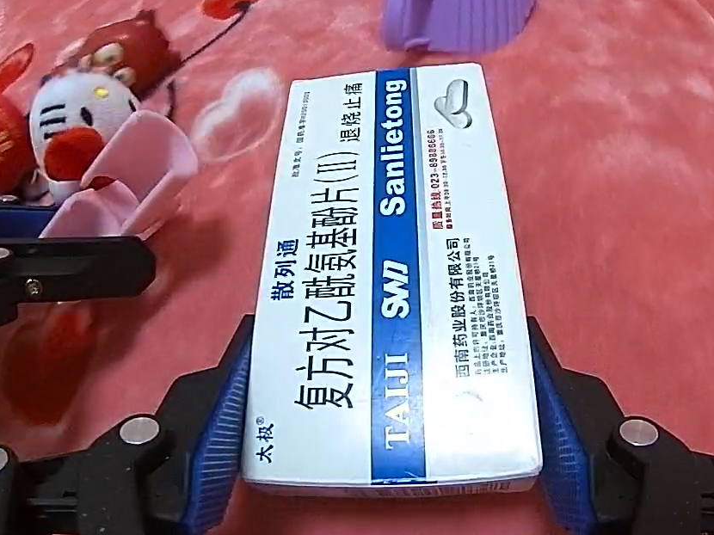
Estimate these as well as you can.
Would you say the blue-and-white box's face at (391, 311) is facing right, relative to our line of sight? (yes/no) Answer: No.
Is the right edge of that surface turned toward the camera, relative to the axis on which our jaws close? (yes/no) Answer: Yes.
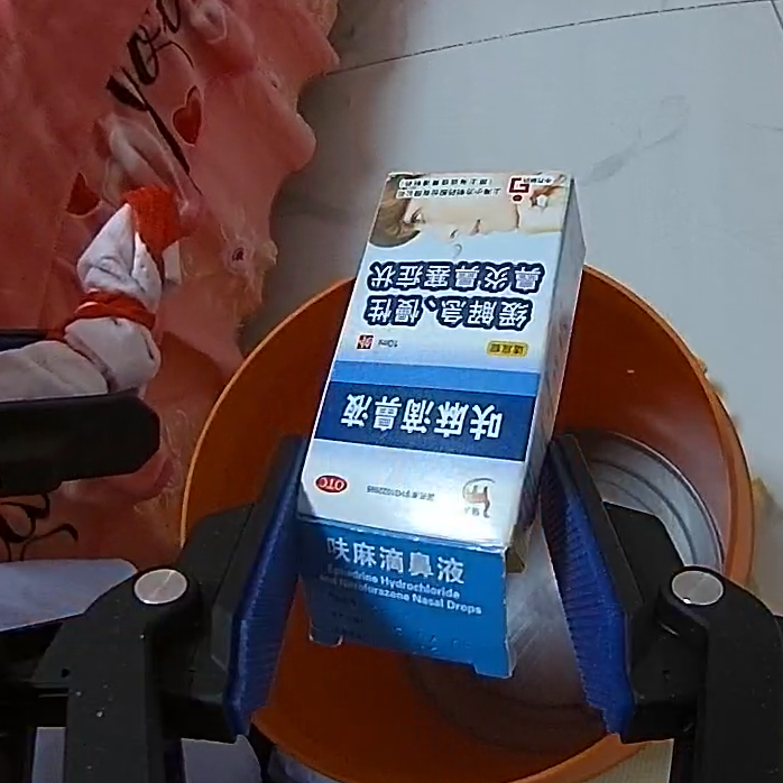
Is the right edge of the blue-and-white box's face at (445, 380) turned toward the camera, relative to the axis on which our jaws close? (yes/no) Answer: Yes.
